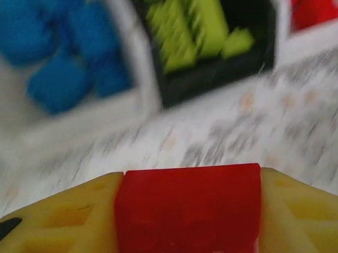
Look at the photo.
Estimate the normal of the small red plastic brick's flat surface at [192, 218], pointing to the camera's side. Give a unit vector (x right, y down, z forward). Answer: (-0.04, 0.32, -0.95)
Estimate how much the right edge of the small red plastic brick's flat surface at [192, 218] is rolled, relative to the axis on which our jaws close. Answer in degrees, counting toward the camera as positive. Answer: -1
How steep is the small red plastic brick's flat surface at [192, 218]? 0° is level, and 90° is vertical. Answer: 34 deg
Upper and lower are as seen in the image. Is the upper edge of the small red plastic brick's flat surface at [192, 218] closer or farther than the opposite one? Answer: Closer
